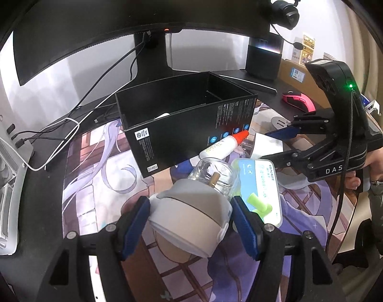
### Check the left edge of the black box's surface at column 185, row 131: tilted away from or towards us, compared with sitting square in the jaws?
towards

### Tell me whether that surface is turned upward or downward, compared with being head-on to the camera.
down

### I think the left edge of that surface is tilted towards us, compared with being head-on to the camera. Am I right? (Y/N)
Y

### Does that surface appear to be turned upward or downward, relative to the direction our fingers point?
down

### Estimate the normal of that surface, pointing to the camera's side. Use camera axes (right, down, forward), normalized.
[0.49, 0.63, -0.61]

